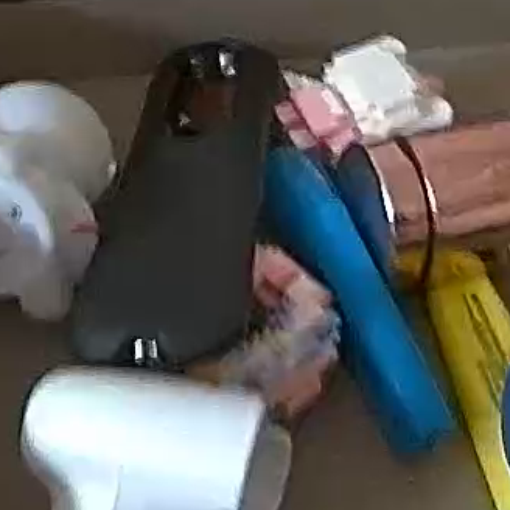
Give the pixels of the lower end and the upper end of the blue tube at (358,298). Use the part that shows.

(440,448) and (273,148)

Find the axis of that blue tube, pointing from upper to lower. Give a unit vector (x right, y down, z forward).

(0.40, 0.78, -0.48)

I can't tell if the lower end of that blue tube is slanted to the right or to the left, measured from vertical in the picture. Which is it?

right

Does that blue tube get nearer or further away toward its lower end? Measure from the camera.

nearer

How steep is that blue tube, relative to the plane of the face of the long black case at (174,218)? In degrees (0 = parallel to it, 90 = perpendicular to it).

18°

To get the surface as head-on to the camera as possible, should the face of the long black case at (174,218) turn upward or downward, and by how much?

turn it 52° down

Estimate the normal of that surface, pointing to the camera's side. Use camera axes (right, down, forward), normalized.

(-0.06, -0.76, -0.65)

